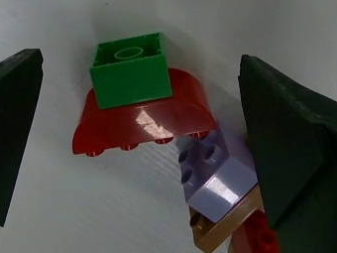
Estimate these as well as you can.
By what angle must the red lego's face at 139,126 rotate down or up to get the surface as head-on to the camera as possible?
Turn it up by 30 deg
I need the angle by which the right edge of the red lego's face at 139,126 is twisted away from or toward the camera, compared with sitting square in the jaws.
Away from the camera by 2 deg
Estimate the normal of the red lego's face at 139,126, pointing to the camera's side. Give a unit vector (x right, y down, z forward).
(0.06, 0.50, -0.87)
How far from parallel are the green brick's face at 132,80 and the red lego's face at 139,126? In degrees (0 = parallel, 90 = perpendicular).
0 deg
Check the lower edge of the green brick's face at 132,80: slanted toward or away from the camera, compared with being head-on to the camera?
Away from the camera
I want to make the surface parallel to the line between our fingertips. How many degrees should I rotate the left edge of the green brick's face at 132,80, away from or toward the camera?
Turn it away from the camera by 2 deg
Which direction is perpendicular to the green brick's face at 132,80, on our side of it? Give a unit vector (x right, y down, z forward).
(0.06, 0.49, -0.87)
